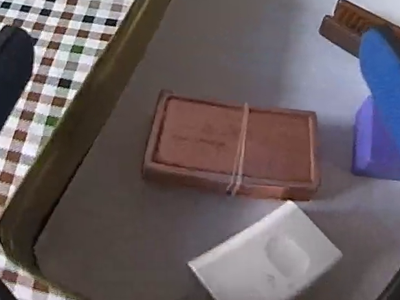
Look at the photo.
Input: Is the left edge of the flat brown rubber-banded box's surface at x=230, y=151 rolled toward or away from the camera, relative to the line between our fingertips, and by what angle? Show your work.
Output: Normal (right, down, forward): [0.11, -0.42, -0.90]
Line between the fingertips: [1.00, -0.01, 0.03]
Result: 5 degrees toward.
